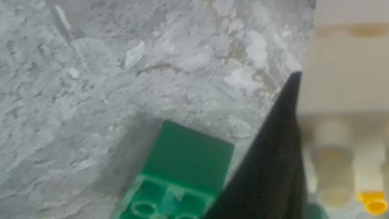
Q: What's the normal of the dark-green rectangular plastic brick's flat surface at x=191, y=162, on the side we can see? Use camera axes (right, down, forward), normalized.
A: (0.28, -0.46, -0.84)
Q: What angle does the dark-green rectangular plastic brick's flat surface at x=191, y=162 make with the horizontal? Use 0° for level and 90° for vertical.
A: 90°
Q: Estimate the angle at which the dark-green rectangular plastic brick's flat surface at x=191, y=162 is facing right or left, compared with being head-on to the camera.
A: Right by 17°
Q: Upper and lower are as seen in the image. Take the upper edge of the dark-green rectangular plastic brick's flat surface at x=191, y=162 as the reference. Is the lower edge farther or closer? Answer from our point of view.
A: Closer
